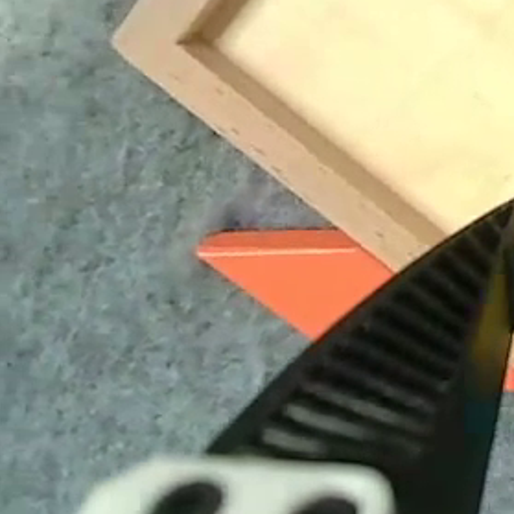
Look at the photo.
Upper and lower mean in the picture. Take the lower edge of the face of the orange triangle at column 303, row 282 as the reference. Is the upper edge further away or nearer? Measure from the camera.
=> nearer
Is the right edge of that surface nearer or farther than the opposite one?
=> nearer
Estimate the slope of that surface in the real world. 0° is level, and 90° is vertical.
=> 3°
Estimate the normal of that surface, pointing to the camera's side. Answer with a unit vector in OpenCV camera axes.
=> x=-0.36, y=0.52, z=-0.78
